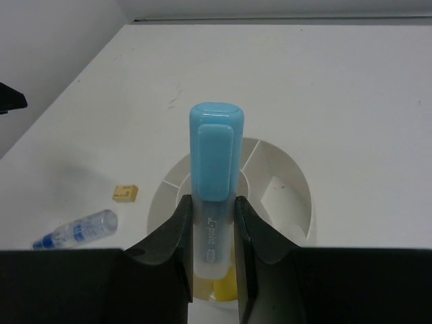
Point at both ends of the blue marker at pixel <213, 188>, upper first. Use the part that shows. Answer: <218, 102> and <209, 278>
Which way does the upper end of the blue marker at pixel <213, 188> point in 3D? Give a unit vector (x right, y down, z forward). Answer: [0.05, -0.85, -0.52]
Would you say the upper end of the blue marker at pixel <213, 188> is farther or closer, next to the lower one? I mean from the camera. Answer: Closer
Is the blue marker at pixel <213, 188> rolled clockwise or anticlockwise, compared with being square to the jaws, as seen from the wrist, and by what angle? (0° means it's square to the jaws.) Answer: Clockwise by 3 deg
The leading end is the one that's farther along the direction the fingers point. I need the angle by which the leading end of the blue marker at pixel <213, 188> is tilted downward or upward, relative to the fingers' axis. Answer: Upward by 73 deg
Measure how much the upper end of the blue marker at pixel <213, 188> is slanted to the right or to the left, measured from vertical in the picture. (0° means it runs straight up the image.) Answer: To the right by 3 deg
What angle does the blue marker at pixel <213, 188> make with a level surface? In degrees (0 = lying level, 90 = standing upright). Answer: 57 deg
